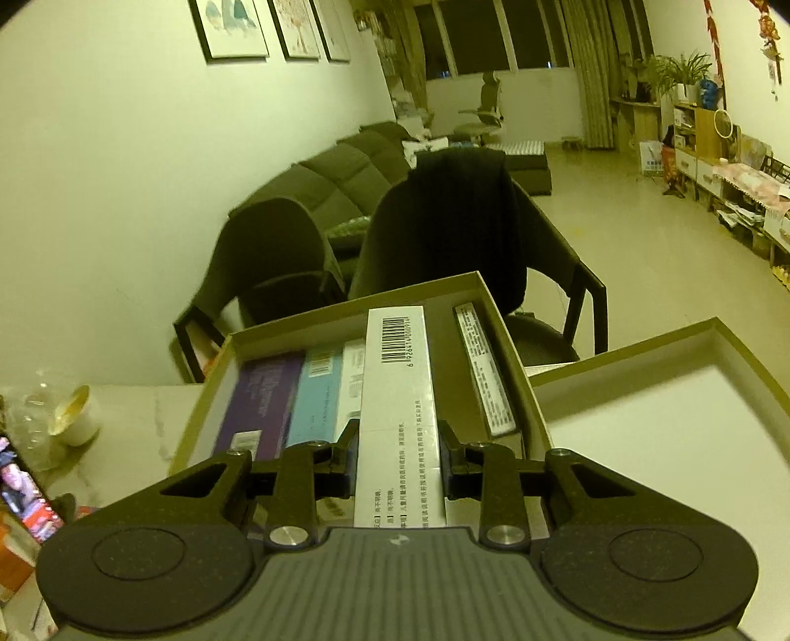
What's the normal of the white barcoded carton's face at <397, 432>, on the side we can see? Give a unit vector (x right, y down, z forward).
x=-0.10, y=-0.84, z=-0.53
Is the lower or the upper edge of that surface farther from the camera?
The upper edge.
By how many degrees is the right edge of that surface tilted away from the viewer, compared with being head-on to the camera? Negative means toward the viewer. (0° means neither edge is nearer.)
-7
